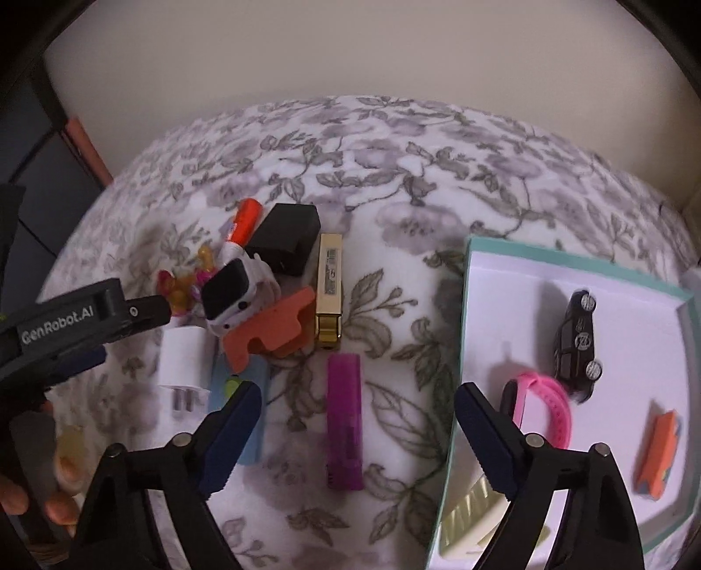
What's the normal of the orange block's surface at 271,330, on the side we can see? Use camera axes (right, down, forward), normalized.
x=-0.08, y=-0.46, z=-0.88
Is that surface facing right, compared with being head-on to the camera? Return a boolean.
False
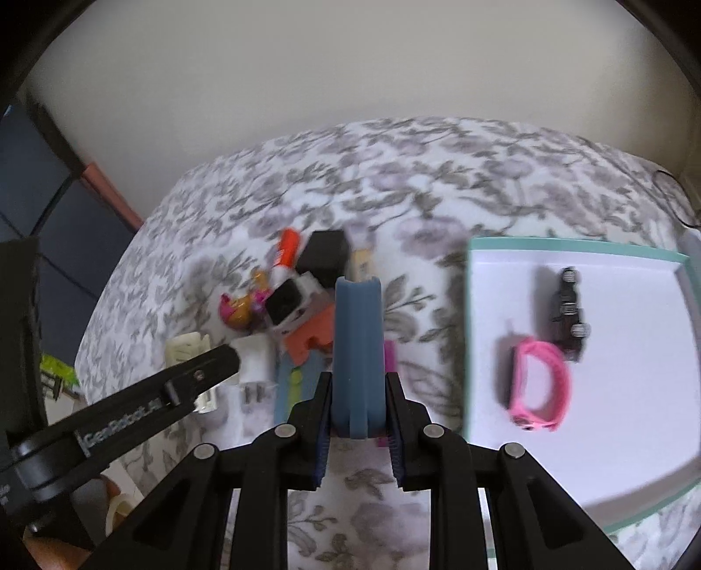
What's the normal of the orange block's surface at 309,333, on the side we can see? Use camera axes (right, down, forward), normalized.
x=-0.26, y=-0.50, z=-0.83
